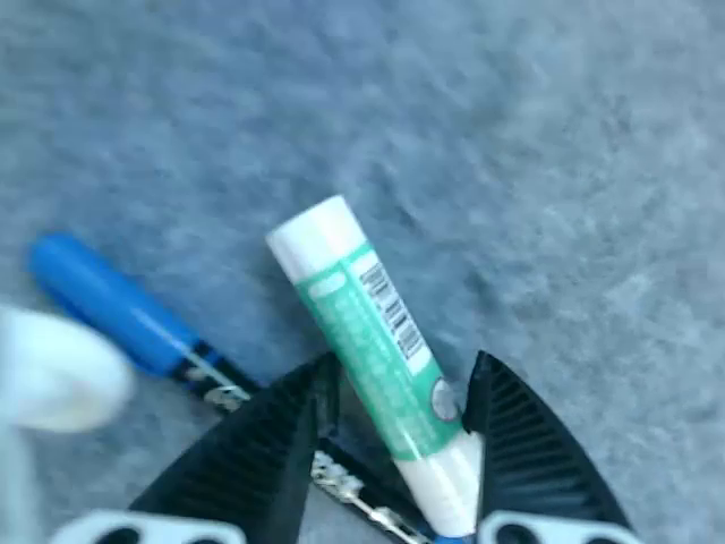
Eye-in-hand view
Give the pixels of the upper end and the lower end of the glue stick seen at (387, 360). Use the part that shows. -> (309, 209) and (475, 531)
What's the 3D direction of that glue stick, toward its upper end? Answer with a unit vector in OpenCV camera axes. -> x=-0.45, y=-0.89, z=-0.06
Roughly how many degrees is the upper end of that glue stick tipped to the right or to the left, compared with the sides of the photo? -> 27 degrees left
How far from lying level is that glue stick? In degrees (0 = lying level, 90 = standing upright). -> 2 degrees
